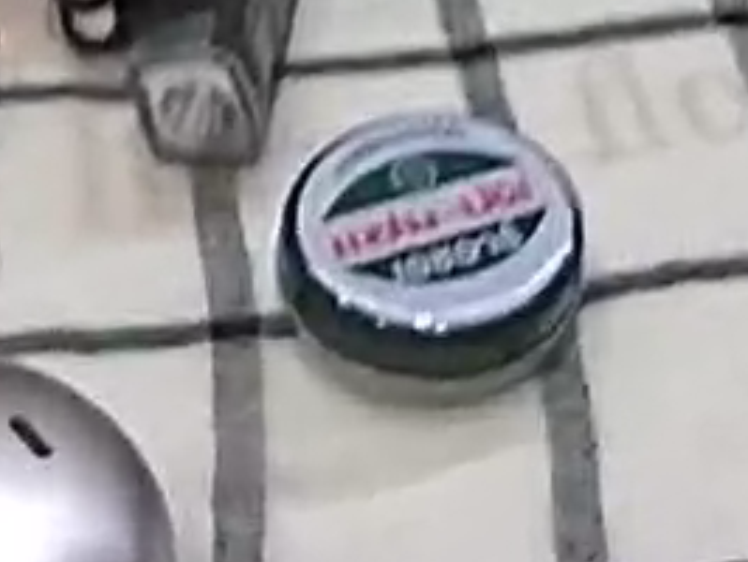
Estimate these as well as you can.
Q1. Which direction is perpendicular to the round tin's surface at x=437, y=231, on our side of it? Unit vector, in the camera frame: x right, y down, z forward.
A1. x=0.02, y=-0.62, z=-0.79

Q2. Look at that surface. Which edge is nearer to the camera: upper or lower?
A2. Lower.

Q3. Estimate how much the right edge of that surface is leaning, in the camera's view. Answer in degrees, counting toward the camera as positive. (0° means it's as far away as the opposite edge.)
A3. -3

